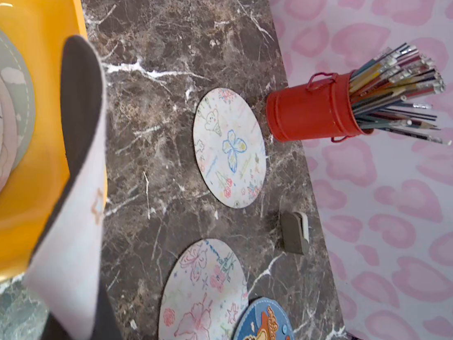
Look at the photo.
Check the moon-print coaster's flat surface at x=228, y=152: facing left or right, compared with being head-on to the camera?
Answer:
Right
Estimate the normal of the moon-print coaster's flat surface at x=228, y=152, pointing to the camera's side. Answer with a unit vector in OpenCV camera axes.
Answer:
(0.82, -0.04, -0.57)
